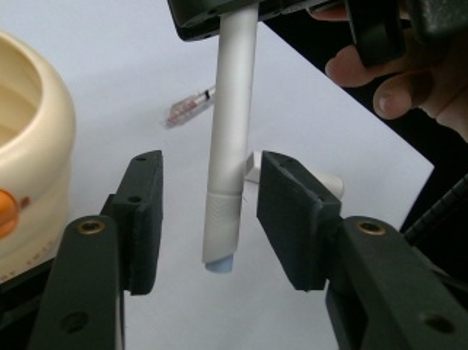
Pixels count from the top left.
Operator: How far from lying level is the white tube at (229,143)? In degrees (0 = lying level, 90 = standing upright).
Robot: 44 degrees
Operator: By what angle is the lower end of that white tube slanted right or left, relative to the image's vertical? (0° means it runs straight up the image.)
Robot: Left by 5 degrees
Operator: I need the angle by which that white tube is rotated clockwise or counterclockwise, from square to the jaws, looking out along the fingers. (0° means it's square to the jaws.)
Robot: Clockwise by 4 degrees
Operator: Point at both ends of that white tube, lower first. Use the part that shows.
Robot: (217,271) and (241,4)
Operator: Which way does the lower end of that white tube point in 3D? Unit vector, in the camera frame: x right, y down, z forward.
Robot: x=-0.09, y=0.98, z=0.17
